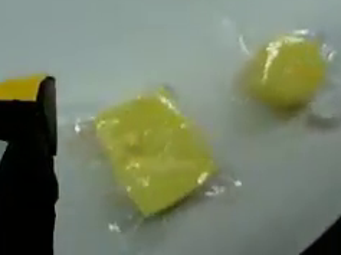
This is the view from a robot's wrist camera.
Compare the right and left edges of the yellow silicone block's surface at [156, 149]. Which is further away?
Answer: the right edge
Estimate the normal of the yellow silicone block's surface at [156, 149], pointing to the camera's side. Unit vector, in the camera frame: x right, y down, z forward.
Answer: (0.21, -0.17, -0.96)
